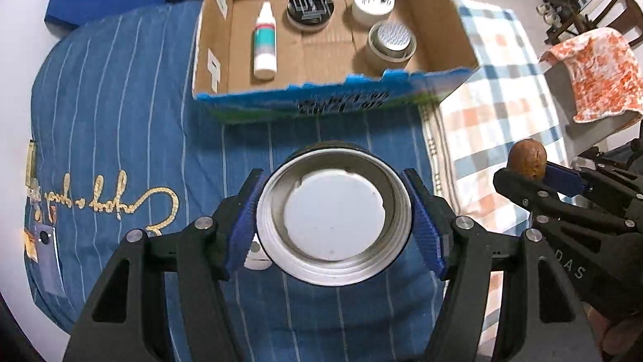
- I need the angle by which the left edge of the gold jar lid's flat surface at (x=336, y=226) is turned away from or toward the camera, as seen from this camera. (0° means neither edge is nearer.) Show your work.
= Normal (right, down, forward): x=-0.01, y=0.02, z=-1.00
Result: 3 degrees toward the camera
